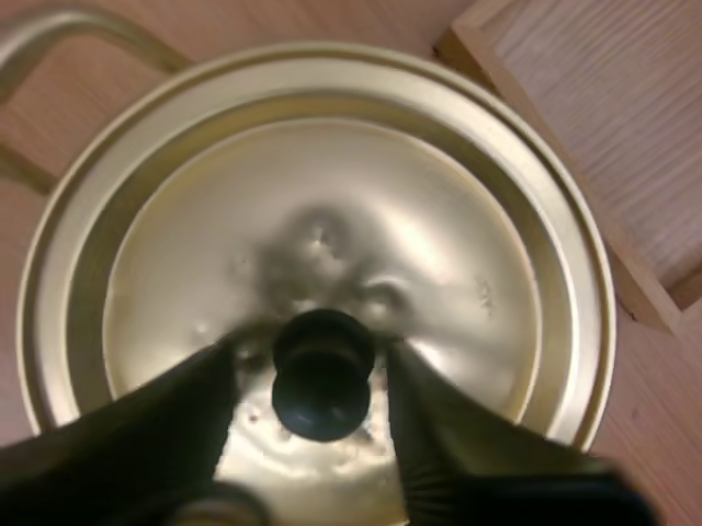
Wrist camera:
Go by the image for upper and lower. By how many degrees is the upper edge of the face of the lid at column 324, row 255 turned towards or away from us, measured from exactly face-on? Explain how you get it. Normal (right, down, forward): (0.01, 0.14, -0.99)
Result: 7° towards us
